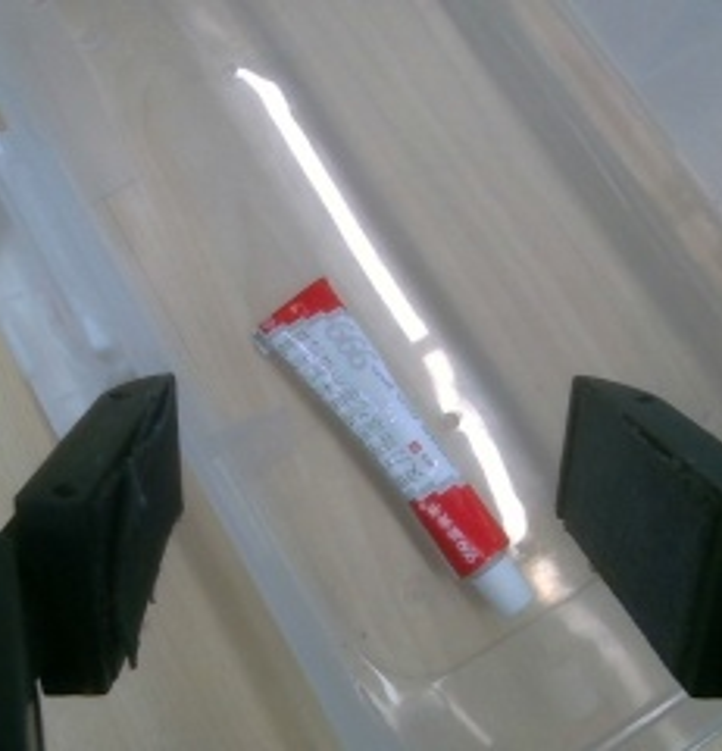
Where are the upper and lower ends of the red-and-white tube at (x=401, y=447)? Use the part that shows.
(x=286, y=302) and (x=526, y=606)
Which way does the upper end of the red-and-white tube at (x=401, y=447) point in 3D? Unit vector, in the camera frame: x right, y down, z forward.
x=-0.61, y=-0.77, z=0.19
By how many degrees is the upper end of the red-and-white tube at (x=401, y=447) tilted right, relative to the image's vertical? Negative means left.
-38
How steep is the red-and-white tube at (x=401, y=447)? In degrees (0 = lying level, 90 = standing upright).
5 deg
